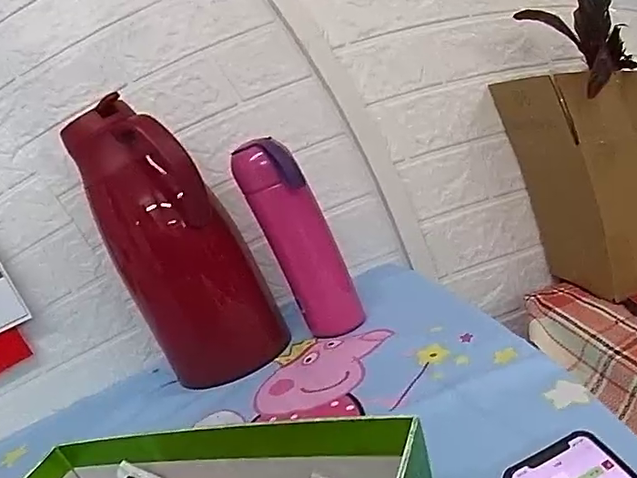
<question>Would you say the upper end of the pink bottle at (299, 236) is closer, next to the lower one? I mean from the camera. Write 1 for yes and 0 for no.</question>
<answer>1</answer>
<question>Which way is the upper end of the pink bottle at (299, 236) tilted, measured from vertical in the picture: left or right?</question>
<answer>left</answer>
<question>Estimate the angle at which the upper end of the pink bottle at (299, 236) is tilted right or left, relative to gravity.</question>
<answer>0 degrees</answer>
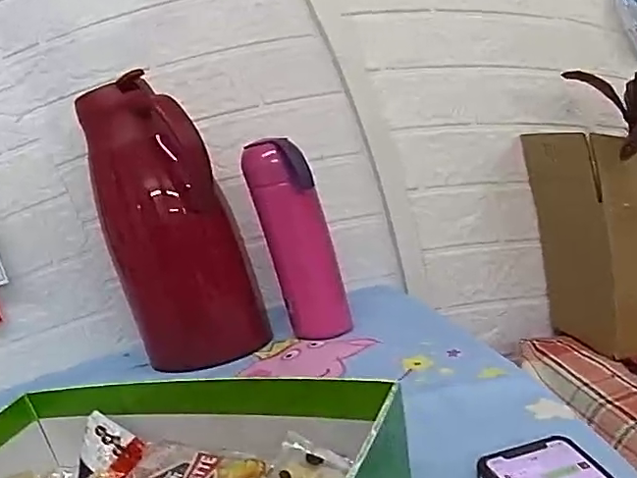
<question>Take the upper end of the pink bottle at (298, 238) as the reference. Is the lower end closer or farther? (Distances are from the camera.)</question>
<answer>farther</answer>
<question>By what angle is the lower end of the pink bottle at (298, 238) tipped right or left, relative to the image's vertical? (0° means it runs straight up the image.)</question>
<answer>right by 18 degrees</answer>
